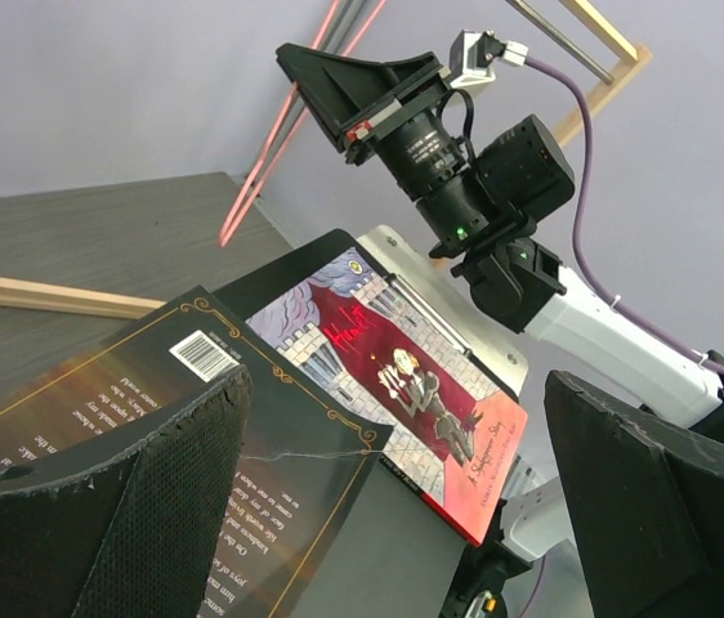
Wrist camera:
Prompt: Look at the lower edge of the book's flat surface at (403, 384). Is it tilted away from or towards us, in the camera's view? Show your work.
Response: Normal (right, down, forward): (0.50, -0.59, -0.64)
Result: towards

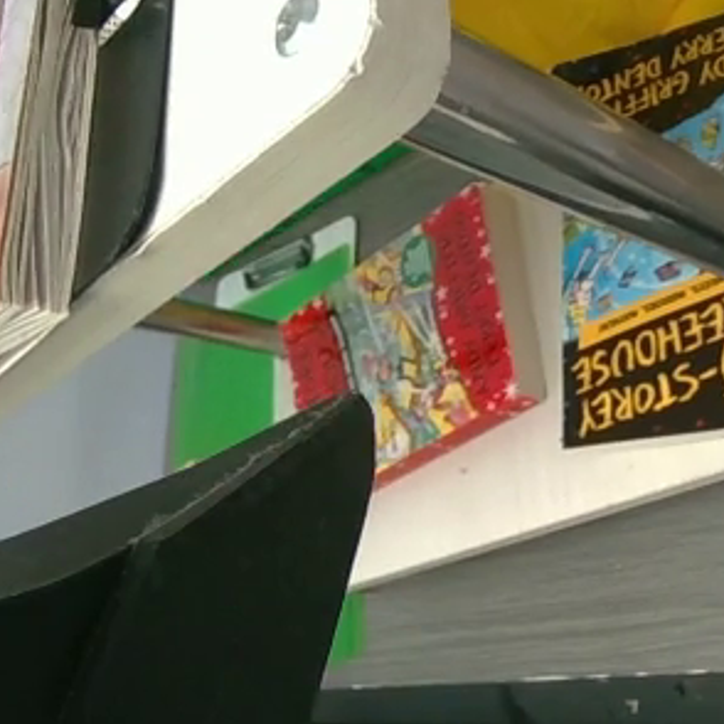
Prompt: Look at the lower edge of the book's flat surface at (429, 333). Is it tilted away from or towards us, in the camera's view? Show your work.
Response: Normal (right, down, forward): (-0.82, -0.13, -0.55)
Result: towards

